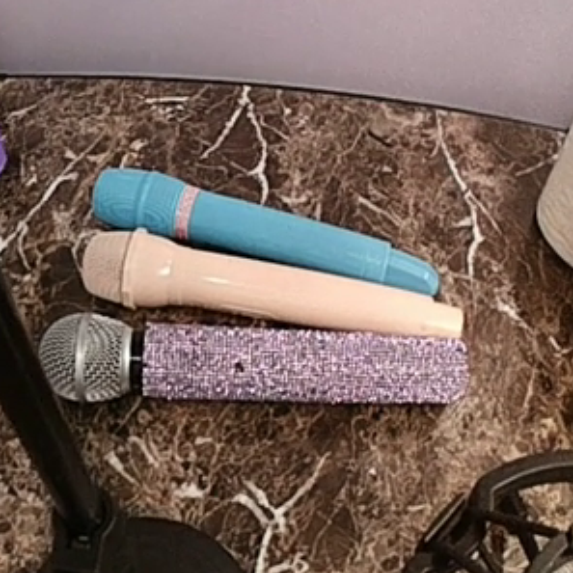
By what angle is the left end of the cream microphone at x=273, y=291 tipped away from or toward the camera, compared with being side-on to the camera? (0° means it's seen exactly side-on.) 1 deg toward the camera
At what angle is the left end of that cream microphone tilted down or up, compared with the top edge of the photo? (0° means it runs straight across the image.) 9 deg up
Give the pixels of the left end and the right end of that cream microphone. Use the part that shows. x=82, y=262 and x=462, y=325
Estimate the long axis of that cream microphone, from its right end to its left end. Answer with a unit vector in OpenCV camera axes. [-0.99, -0.15, -0.03]
